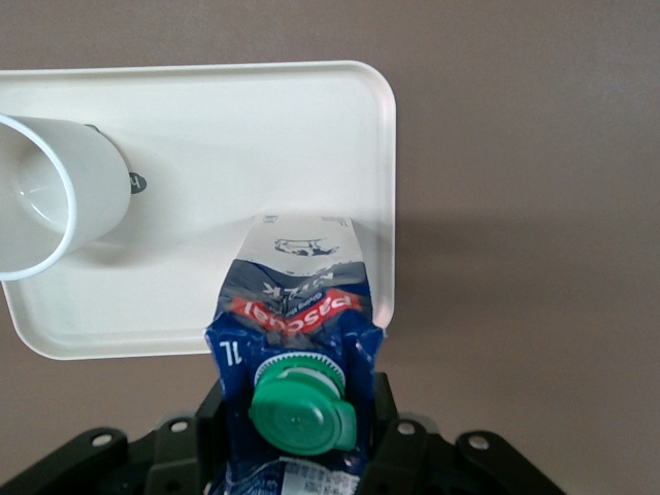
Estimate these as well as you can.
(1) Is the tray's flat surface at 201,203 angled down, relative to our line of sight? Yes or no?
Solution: yes
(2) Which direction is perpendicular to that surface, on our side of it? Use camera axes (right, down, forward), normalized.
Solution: [0.04, 0.28, -0.96]
